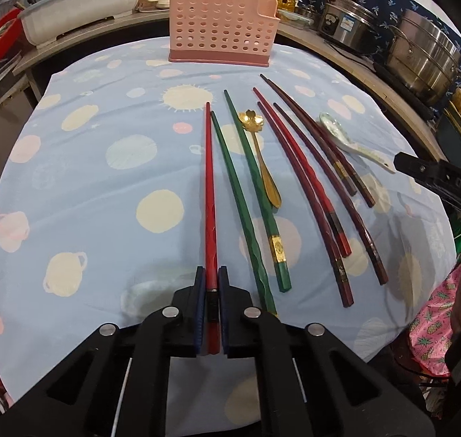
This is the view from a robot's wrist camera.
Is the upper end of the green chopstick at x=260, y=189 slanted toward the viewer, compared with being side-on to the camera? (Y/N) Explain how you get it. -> Ends: upper x=224, y=90; lower x=286, y=291
Axis, lower to upper (right, down, forward): x=-0.17, y=-0.89, z=0.42
Result: N
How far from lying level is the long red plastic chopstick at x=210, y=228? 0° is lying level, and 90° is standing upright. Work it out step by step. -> Ends: lower x=213, y=354; upper x=207, y=102
Axis, upper to lower (right, down, forward): x=0.07, y=0.86, z=-0.51
Up: x=0.16, y=-0.44, z=-0.88
Result: 5 deg
